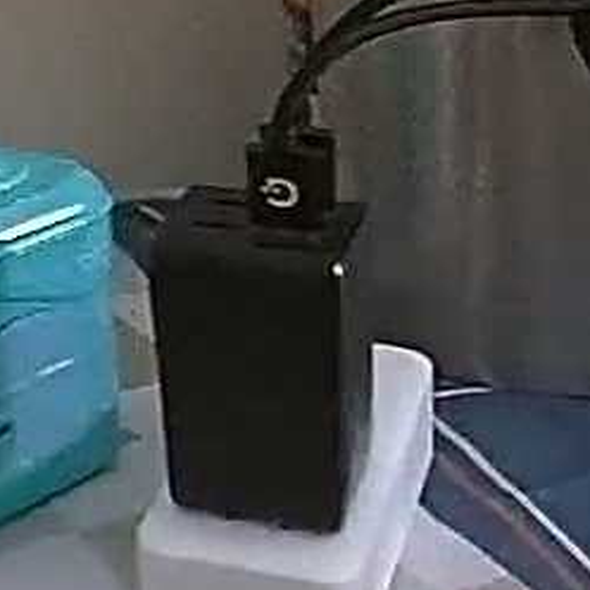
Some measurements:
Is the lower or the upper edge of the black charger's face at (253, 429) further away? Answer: The lower edge
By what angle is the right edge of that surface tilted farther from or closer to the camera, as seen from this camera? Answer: 13 degrees closer to the camera
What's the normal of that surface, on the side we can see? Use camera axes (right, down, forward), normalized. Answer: (-0.16, 0.43, -0.89)
